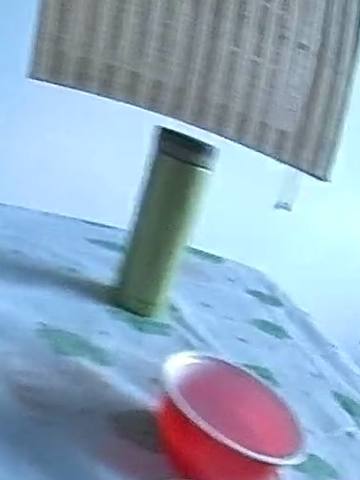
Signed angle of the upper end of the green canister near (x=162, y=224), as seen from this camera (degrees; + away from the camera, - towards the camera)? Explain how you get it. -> Ends: upper (x=187, y=136); lower (x=133, y=313)
Axis, lower to upper (right, down, forward): x=0.35, y=-0.91, z=-0.21
Result: -12
